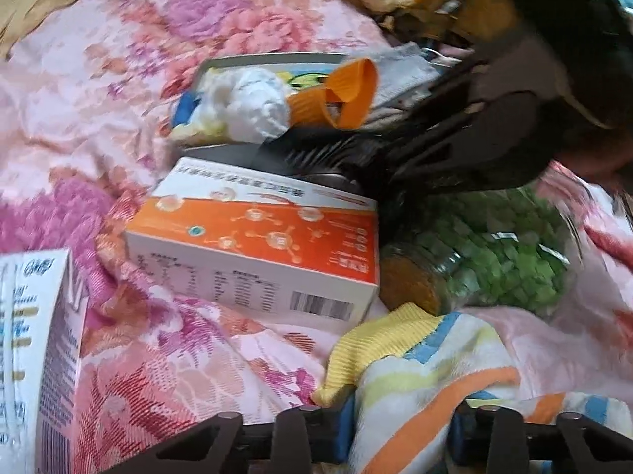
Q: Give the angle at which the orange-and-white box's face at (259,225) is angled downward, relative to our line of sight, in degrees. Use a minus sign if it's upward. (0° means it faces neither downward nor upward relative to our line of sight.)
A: -51
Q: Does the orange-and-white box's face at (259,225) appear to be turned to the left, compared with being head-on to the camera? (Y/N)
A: N
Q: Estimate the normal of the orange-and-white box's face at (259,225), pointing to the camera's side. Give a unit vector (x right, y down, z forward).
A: (0.22, -0.75, -0.62)
